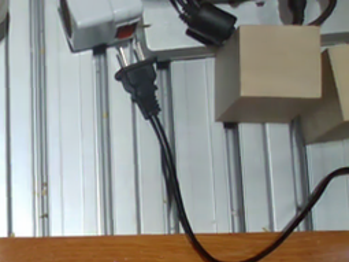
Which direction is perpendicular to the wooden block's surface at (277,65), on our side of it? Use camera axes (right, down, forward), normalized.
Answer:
[0.25, -0.28, -0.93]
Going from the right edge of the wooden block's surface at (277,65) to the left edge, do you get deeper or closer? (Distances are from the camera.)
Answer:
closer
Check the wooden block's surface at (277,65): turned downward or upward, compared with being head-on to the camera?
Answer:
up
